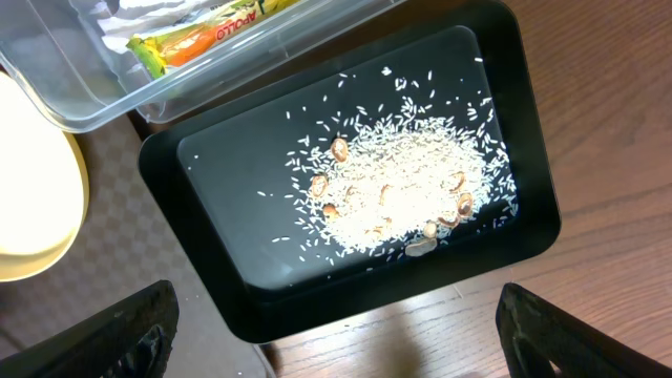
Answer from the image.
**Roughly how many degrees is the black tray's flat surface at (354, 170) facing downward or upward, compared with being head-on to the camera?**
14° down

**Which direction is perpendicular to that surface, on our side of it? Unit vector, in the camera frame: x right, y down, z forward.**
(-0.02, 0.29, -0.96)

